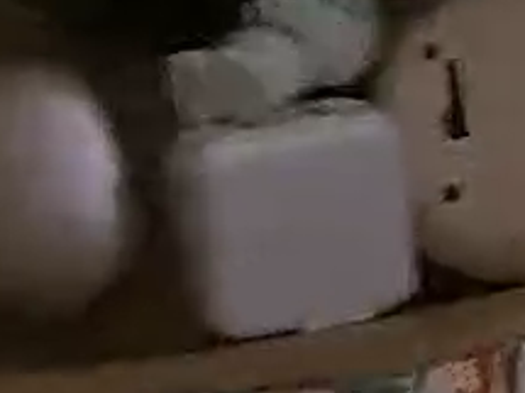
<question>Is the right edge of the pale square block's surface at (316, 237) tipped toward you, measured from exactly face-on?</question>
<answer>no</answer>
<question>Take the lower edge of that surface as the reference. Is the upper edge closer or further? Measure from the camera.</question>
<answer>closer</answer>
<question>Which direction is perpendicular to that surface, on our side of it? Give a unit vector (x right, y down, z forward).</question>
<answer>(0.30, 0.14, -0.94)</answer>
